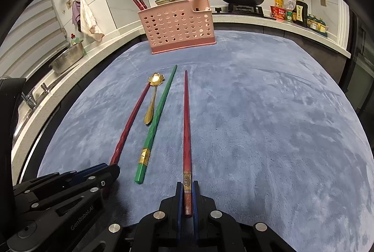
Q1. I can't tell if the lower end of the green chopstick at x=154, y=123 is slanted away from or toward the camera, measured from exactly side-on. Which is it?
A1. toward

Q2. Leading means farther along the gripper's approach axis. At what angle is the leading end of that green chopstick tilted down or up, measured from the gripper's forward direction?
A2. 44° up

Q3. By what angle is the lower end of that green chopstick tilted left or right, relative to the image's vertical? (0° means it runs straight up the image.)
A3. 18° left

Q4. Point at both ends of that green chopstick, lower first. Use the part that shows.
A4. x=138, y=183 and x=176, y=65

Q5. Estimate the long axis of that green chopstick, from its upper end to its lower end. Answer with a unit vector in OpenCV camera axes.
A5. x=-0.11, y=0.75, z=-0.65

